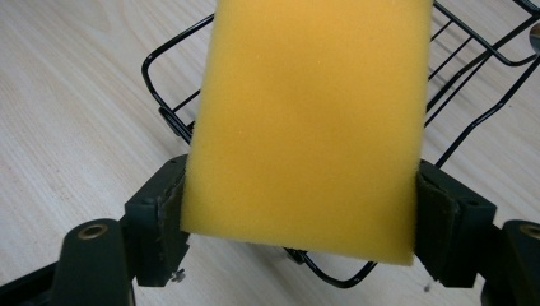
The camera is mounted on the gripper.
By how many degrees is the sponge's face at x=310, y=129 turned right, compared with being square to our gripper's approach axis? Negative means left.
-2

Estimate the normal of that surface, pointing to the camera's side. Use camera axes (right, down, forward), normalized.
[-0.02, -0.05, -1.00]

